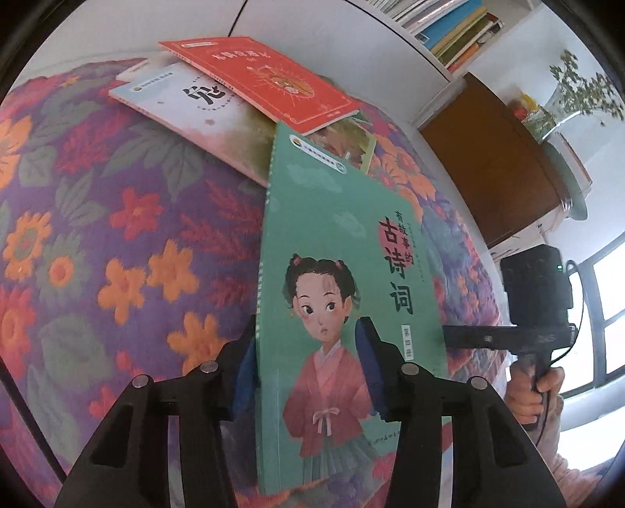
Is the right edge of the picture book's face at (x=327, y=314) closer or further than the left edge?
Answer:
further
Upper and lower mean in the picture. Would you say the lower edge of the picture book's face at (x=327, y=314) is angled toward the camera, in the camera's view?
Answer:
yes
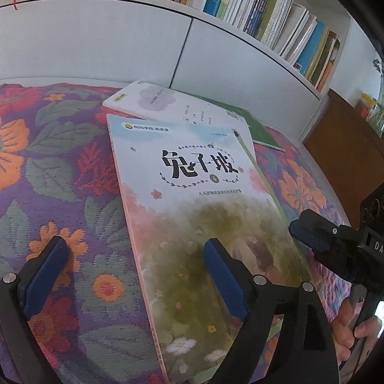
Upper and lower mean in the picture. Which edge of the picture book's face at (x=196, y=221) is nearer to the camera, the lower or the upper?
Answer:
lower
